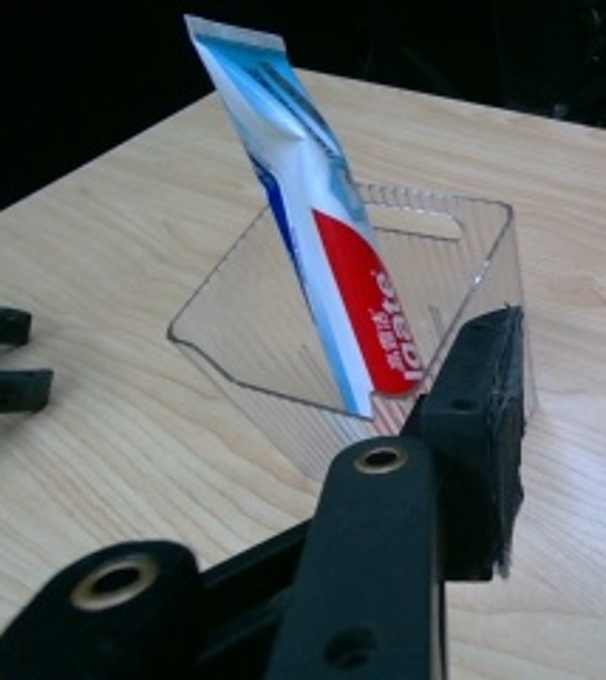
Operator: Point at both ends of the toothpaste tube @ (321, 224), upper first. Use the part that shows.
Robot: (231, 8) and (397, 404)
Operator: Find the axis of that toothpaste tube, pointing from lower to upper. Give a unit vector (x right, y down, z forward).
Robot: (-0.38, -0.93, -0.03)
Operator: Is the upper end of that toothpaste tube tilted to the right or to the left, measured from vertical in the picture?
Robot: left
